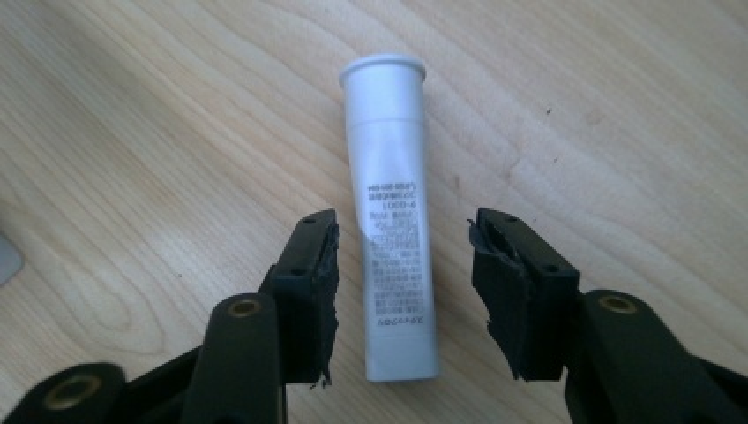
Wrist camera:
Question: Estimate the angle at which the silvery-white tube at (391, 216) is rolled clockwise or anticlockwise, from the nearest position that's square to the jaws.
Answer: anticlockwise by 5°

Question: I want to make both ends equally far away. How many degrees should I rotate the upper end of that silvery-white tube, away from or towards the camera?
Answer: turn it towards the camera by 4°

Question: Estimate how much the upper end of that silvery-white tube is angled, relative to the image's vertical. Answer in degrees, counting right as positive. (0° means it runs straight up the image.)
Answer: -4

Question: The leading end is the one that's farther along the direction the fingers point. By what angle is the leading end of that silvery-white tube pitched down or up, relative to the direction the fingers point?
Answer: up by 68°

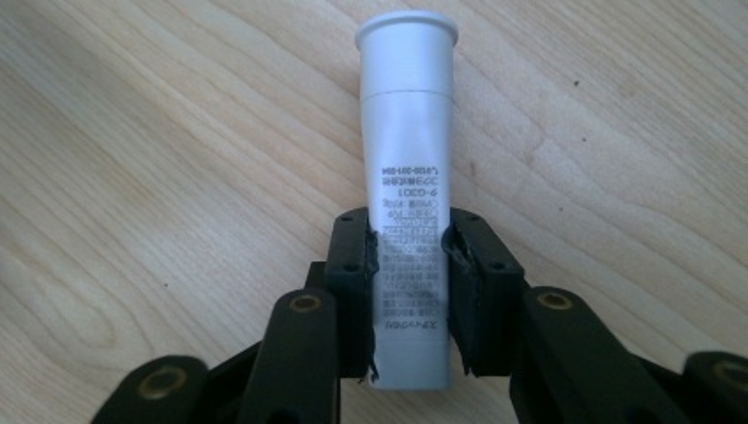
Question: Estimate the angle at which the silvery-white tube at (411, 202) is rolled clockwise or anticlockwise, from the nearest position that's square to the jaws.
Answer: anticlockwise by 3°

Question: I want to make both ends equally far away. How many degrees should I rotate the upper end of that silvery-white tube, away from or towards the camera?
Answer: turn it away from the camera by 7°

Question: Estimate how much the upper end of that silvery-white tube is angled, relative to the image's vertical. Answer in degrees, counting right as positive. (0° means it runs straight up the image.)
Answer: -2

